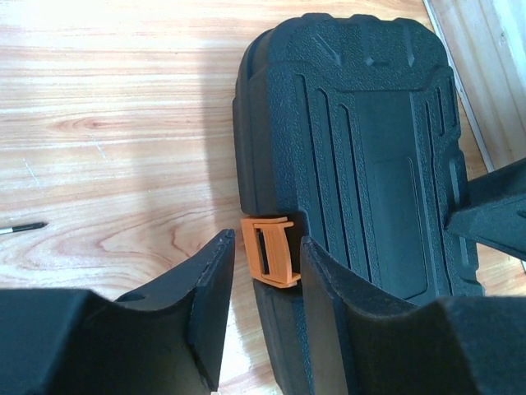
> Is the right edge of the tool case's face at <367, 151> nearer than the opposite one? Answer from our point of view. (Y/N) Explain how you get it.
Normal (right, down, forward): (0.36, -0.03, -0.93)
Result: N
